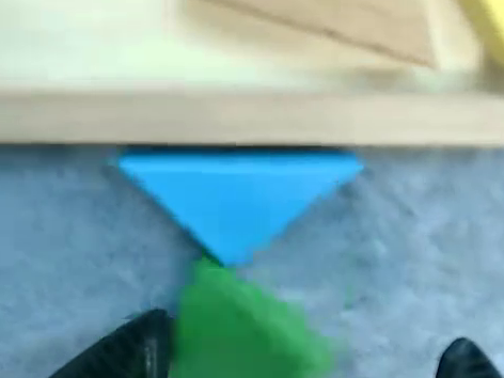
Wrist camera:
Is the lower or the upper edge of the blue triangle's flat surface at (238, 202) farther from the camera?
The lower edge
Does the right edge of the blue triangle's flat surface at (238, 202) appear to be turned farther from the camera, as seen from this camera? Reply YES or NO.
YES
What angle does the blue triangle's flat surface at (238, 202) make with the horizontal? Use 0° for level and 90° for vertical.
2 degrees
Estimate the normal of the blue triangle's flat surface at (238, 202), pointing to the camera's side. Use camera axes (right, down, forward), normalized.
x=0.18, y=0.45, z=-0.88
